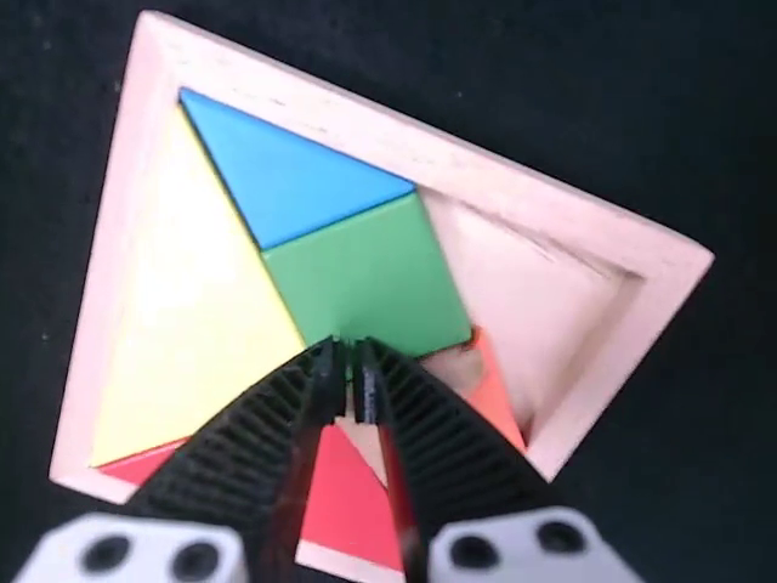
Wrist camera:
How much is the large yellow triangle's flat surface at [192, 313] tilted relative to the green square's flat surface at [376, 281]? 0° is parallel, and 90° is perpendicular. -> 3°
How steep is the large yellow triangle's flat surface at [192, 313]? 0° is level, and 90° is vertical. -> 2°
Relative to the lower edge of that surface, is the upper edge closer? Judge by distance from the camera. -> yep
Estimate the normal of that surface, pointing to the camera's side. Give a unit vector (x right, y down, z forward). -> x=-0.01, y=0.37, z=-0.93
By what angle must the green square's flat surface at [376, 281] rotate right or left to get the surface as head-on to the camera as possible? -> turn it right by 2°
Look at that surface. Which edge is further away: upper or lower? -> lower
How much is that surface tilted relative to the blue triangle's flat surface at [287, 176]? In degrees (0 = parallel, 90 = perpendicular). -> 3°
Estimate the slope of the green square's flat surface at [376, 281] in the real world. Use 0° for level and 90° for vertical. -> 1°
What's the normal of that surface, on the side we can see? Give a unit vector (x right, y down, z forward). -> x=-0.01, y=0.41, z=-0.91
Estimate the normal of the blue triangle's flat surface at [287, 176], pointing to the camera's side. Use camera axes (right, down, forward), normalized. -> x=-0.02, y=0.38, z=-0.93
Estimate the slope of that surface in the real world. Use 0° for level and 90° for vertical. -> 1°
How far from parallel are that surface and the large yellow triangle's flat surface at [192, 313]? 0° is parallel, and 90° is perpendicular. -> 1°
